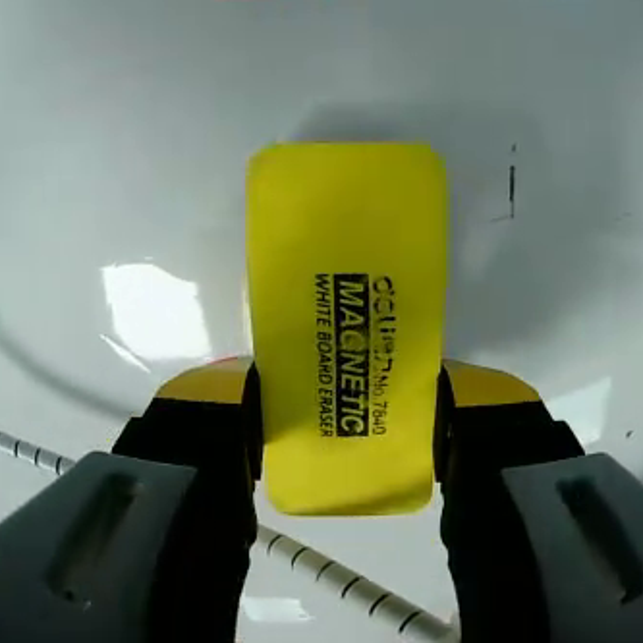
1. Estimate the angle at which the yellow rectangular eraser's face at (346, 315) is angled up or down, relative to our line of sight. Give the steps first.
Normal (right, down, forward): (-0.04, 0.21, -0.98)
Result: 11 degrees down
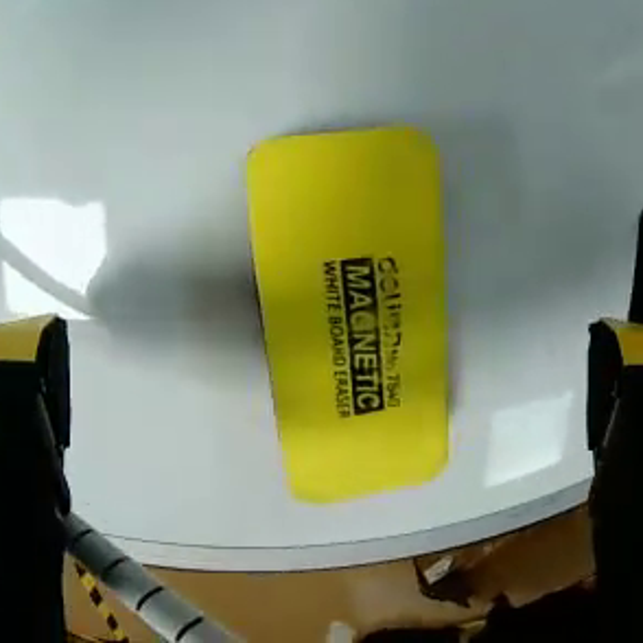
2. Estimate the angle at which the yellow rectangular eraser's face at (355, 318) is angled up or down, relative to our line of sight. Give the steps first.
Normal (right, down, forward): (0.12, 0.31, -0.94)
Result: 18 degrees down
